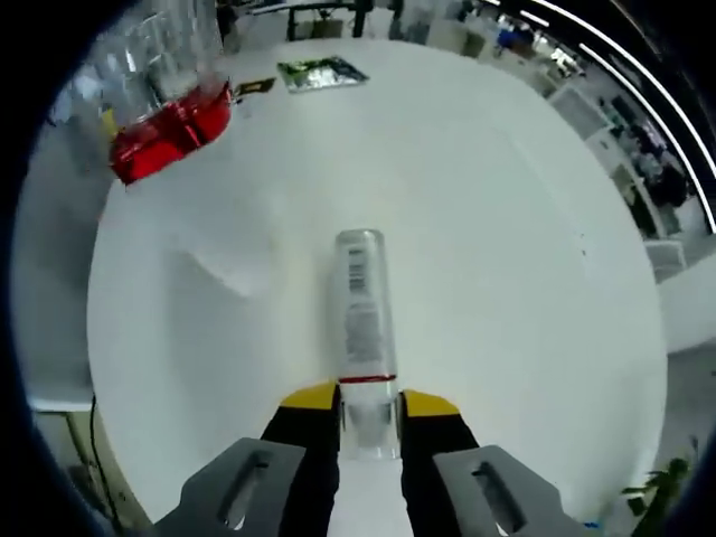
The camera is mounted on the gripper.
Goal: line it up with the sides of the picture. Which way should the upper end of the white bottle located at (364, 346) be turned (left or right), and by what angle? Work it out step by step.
Ends: upper (355, 230); lower (375, 460)
Result: turn it 5 degrees right
